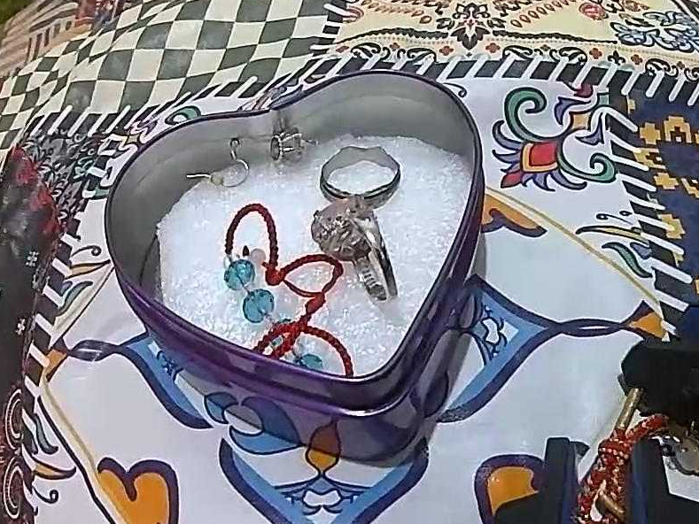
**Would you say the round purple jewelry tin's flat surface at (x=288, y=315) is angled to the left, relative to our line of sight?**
Yes

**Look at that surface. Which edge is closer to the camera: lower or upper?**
Lower

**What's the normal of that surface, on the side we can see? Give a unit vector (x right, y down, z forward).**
x=-0.17, y=-0.69, z=-0.70

